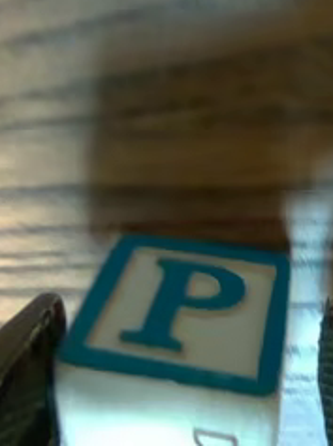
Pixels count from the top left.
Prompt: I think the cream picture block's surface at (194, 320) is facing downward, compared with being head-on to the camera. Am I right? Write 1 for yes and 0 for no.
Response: 0

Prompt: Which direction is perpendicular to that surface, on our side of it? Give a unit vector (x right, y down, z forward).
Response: (0.02, -0.82, -0.57)

